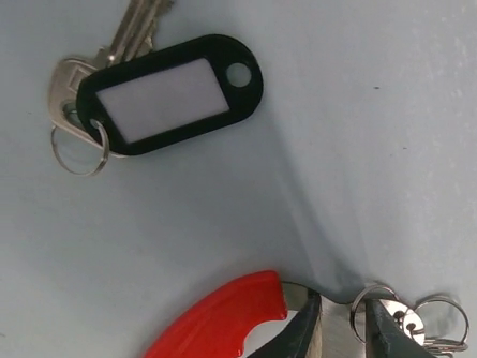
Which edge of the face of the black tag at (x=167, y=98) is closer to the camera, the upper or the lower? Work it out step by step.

Normal (right, down, forward): [-0.07, 0.39, -0.92]
Result: Upper.

